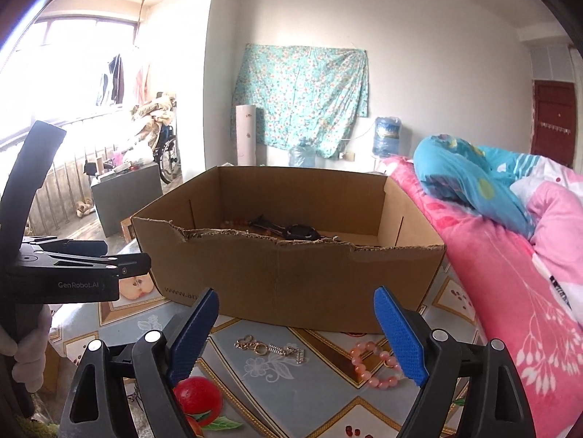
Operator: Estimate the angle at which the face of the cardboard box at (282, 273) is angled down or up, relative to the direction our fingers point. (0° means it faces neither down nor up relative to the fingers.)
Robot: Down by 16°
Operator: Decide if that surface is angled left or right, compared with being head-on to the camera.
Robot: Left
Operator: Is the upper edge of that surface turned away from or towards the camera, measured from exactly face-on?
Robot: Towards
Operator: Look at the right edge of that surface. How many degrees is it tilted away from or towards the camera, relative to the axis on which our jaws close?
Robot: Towards by 7°
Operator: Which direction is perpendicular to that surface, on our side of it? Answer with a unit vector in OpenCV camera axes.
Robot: [-0.15, 0.46, -0.87]
